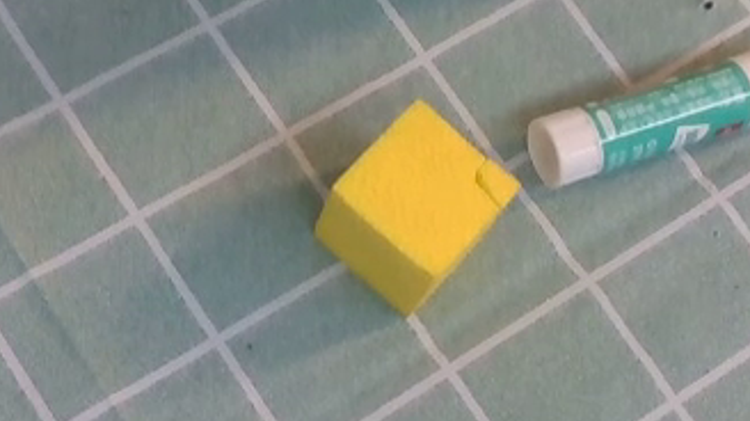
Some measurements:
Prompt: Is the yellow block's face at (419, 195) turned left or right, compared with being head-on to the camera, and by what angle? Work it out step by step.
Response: Normal (right, down, forward): x=0.14, y=-0.35, z=-0.93
Result: Right by 10 deg.

